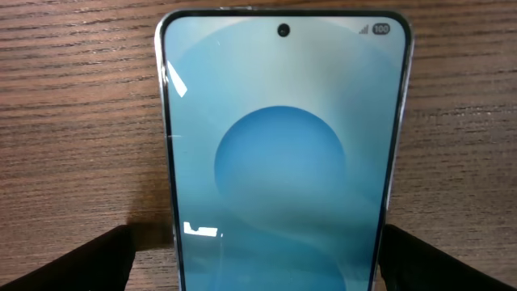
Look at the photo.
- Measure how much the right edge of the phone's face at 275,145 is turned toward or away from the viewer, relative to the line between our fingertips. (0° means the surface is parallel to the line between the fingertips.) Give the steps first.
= Normal (right, down, forward): (-0.01, 0.26, -0.97)
Line between the fingertips: (1.00, 0.01, 0.00)
Result: 0°.
